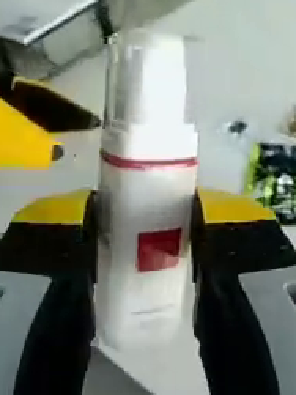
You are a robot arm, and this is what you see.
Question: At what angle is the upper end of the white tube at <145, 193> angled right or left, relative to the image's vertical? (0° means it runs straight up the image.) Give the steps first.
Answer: Ends: upper <145, 32>; lower <144, 349>
Result: 0 degrees

